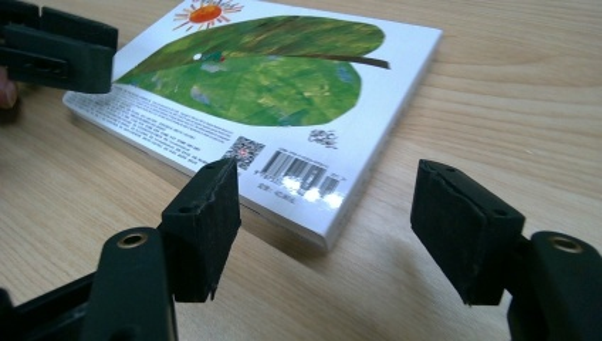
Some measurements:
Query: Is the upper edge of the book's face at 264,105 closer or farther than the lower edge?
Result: farther
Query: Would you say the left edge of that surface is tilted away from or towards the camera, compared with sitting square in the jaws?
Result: away
